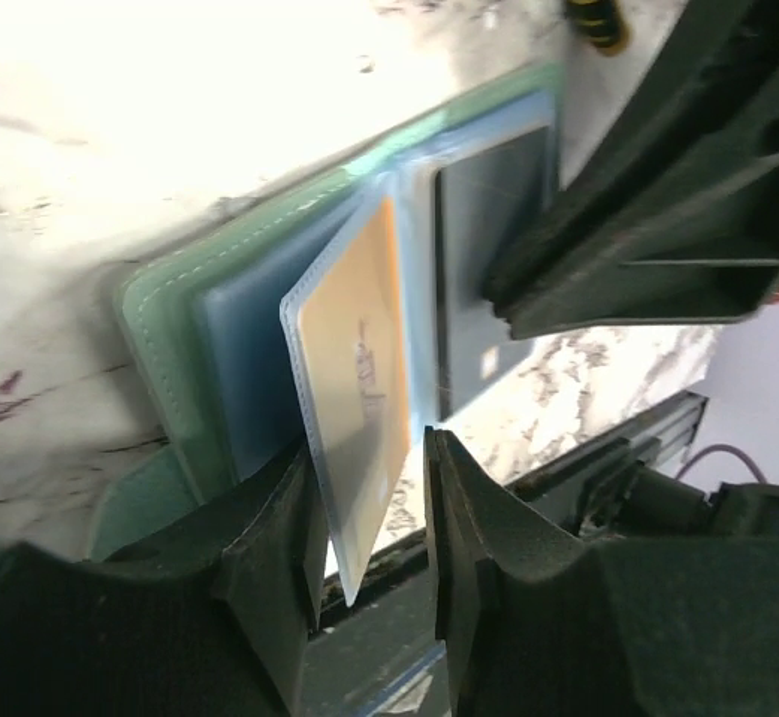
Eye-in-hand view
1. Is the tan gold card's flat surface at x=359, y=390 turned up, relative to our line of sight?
Nope.
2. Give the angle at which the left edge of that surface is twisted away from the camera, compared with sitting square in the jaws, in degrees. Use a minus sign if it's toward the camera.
-73
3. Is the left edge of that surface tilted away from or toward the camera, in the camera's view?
Toward.
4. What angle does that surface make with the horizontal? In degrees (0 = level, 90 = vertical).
24°.
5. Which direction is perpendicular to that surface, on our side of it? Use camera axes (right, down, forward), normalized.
[0.95, 0.09, -0.30]
